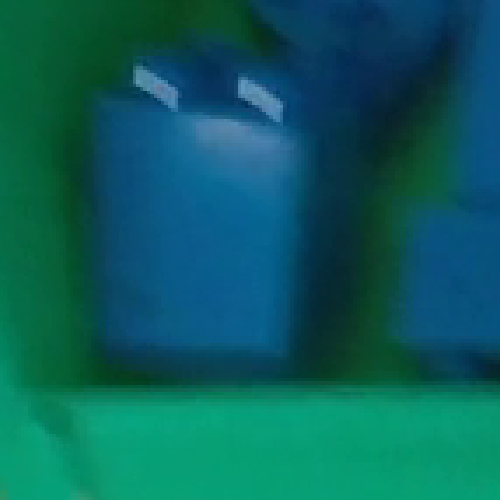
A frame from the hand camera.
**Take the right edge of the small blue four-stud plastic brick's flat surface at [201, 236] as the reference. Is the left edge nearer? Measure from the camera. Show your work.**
Normal (right, down, forward): [-0.36, 0.06, -0.93]
Result: No

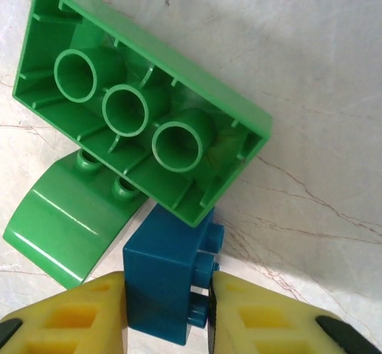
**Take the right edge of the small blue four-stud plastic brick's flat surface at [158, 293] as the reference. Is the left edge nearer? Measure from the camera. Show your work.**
Normal (right, down, forward): [-0.20, 0.39, -0.90]
Result: No

